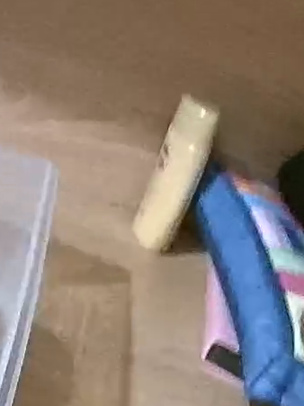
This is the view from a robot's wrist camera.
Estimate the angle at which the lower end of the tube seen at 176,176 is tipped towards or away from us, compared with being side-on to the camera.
20° away from us.

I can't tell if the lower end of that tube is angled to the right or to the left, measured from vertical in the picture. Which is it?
To the left.

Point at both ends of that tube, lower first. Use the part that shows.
146,250 and 203,101

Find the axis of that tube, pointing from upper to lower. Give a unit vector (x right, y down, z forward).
x=-0.38, y=0.84, z=0.40

